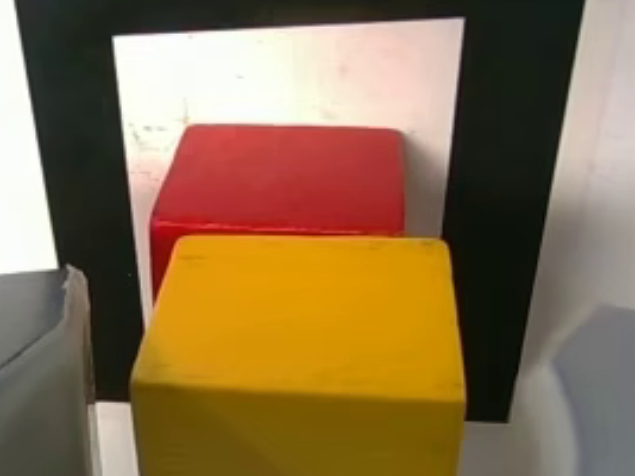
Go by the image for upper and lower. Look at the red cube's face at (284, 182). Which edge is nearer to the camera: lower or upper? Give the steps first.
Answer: Normal (right, down, forward): (0.05, -0.87, -0.49)
Result: lower
